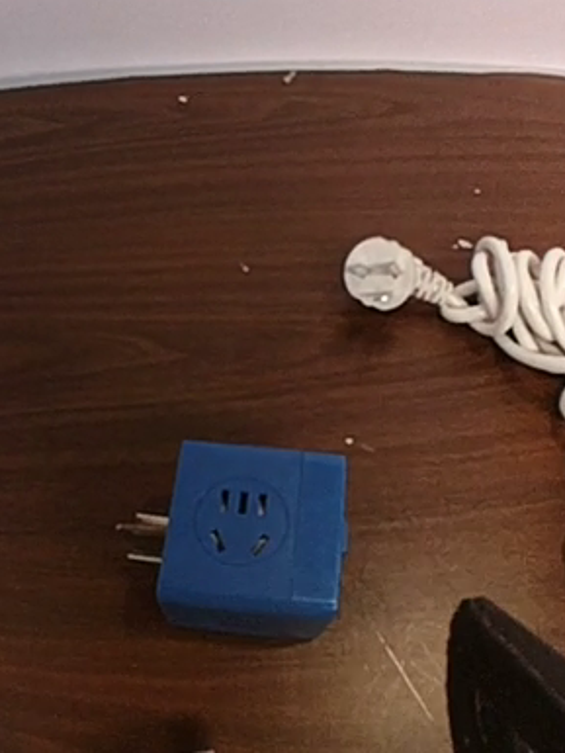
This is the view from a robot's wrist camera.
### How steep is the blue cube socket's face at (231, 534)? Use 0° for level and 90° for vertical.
2°

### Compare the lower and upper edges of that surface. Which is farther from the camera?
the upper edge

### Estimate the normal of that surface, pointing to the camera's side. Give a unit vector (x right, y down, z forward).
[0.03, -0.50, -0.87]

